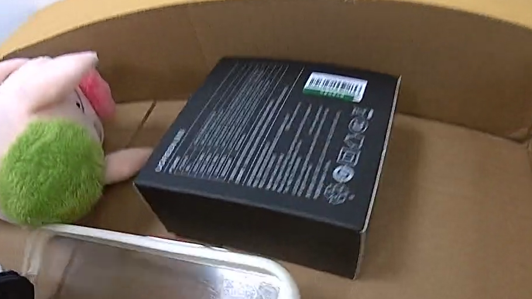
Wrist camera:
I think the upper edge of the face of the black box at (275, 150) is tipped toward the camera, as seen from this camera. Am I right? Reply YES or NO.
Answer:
NO
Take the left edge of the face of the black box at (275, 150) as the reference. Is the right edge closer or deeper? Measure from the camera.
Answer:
closer
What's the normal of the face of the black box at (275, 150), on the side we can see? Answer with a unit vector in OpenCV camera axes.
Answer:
[-0.15, -0.68, -0.72]
